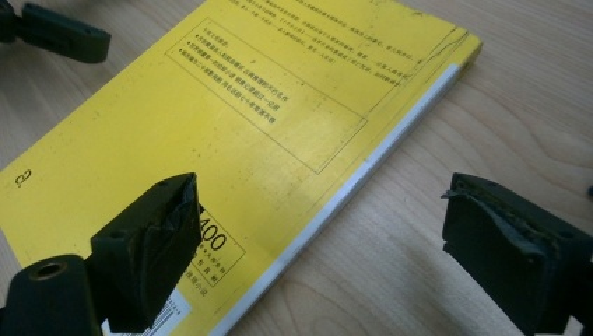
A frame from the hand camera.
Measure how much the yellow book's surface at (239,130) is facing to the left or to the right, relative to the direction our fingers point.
13° left
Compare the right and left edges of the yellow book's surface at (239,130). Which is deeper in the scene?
left
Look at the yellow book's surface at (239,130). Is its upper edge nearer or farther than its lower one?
farther
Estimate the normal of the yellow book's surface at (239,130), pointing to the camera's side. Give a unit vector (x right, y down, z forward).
(-0.16, -0.39, -0.91)
